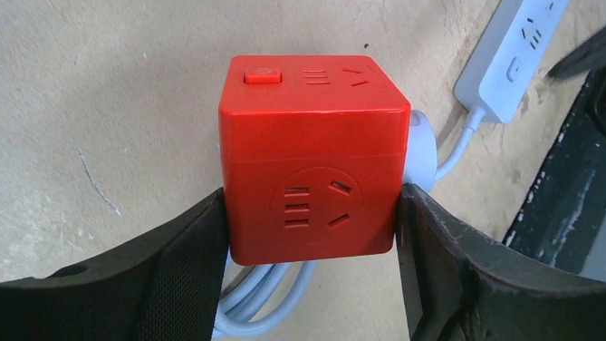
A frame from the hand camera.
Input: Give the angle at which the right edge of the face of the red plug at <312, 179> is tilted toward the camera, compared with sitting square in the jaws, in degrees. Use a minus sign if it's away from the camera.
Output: -9
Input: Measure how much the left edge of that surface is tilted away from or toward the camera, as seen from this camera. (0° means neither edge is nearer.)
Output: 7° toward
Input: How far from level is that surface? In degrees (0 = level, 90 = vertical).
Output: 31°
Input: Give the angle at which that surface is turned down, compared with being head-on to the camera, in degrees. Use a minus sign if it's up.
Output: 33
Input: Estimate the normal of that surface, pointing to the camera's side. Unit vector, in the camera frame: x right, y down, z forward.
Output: x=0.09, y=0.52, z=-0.85
